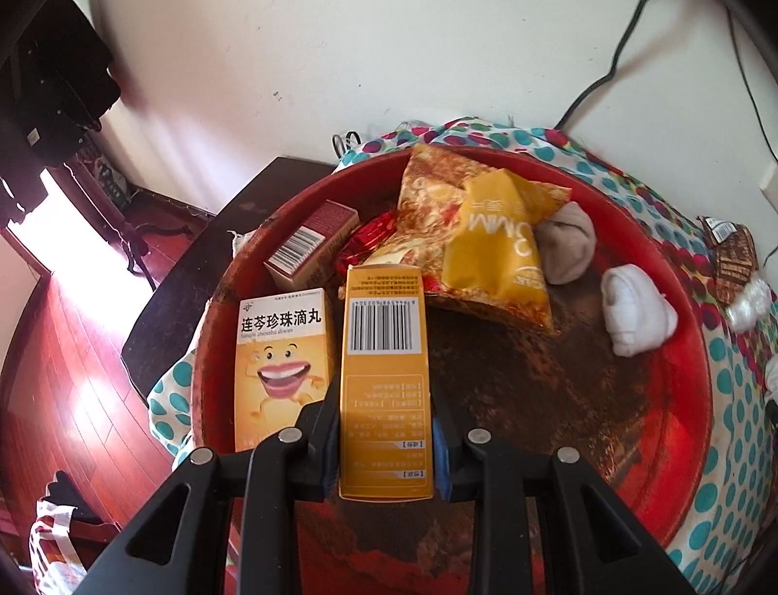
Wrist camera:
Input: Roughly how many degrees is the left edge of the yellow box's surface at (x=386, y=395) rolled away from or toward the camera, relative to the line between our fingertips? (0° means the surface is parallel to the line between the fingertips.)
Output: 2° away.
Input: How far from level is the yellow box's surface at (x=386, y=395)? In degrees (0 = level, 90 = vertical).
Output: 6°.
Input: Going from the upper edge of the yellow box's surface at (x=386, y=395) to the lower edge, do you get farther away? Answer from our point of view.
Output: No.
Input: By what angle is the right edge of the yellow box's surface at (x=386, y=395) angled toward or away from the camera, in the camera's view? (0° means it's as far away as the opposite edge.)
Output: 1° toward.
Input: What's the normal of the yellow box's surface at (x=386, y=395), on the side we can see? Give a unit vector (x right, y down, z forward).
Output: x=-0.01, y=-0.57, z=-0.82
